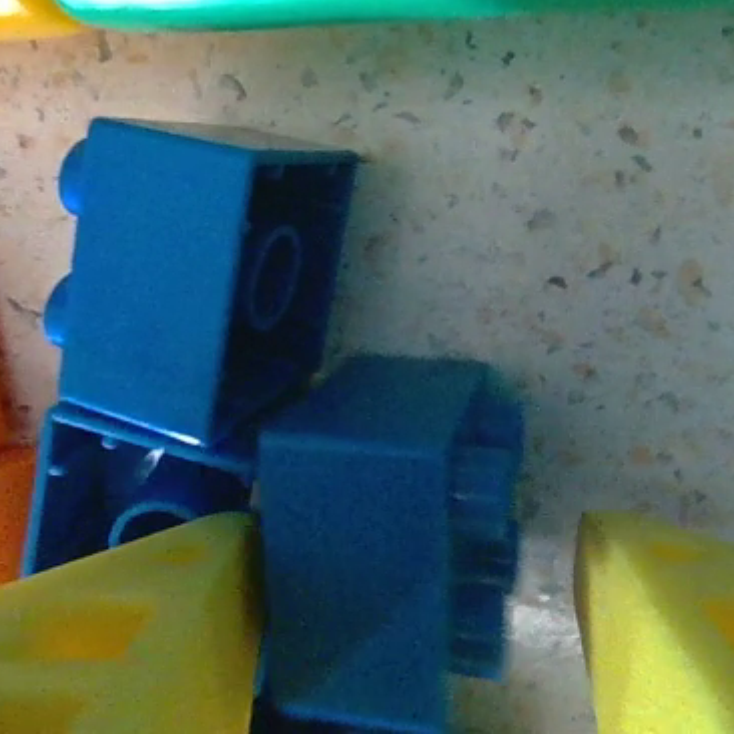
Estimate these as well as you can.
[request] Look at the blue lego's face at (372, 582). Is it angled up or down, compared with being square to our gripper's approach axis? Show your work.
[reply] Normal (right, down, forward): [-0.22, 0.30, -0.93]
Fingers: [0.05, -0.56, 0.83]
Result: Up.
